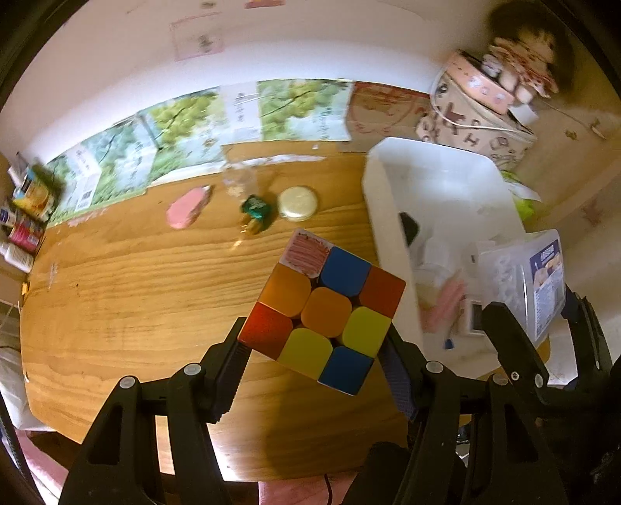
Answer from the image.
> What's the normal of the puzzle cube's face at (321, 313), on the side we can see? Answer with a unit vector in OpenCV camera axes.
[0.05, -0.24, -0.97]
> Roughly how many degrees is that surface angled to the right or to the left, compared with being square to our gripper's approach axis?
3° right
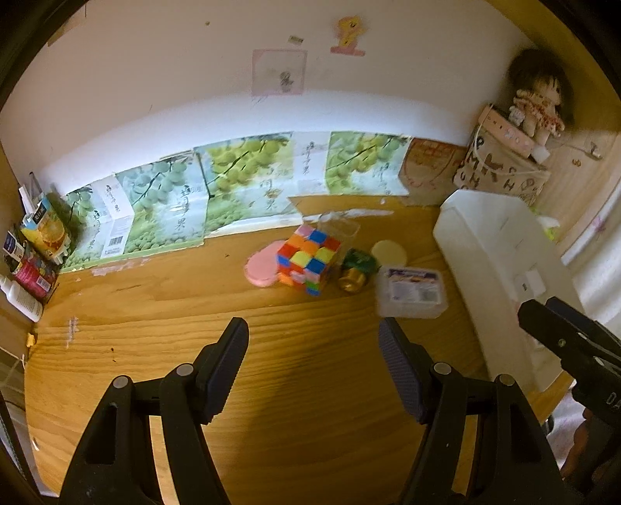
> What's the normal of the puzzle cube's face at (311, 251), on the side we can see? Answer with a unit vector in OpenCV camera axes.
[0.05, -0.60, -0.80]
